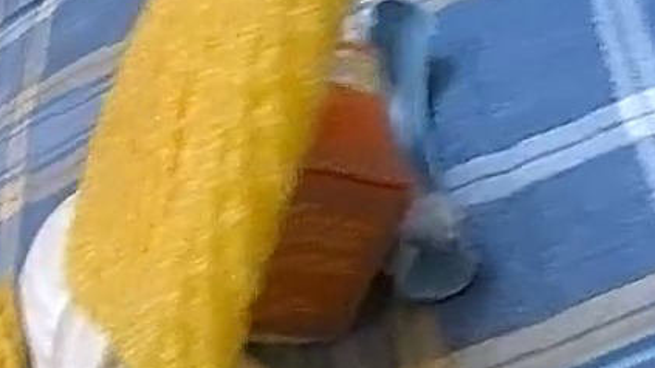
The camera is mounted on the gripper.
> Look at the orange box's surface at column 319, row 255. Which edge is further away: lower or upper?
lower
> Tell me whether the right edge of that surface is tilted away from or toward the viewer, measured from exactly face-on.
away
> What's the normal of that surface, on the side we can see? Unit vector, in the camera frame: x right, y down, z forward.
x=0.25, y=0.68, z=-0.69
